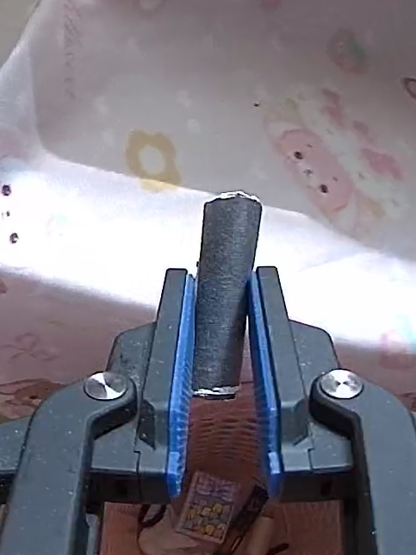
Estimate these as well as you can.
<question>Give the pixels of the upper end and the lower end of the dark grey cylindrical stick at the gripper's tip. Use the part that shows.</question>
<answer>[230, 191] and [214, 399]</answer>
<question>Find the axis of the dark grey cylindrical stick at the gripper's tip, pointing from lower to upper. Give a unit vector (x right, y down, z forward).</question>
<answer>(0.09, -0.97, 0.24)</answer>
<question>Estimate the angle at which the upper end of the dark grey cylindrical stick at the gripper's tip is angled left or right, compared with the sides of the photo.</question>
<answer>5 degrees right.</answer>
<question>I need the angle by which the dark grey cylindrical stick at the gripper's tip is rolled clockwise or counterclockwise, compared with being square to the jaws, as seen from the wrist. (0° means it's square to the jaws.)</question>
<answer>6 degrees clockwise.</answer>
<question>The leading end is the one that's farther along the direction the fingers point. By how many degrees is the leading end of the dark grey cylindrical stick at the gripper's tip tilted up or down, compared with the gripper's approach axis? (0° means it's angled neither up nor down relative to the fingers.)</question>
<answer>47 degrees up.</answer>
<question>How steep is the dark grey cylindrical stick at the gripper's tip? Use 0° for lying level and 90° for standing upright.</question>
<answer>14 degrees.</answer>
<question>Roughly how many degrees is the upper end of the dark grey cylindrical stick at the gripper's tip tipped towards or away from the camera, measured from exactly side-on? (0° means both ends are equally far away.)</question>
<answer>12 degrees away from the camera.</answer>
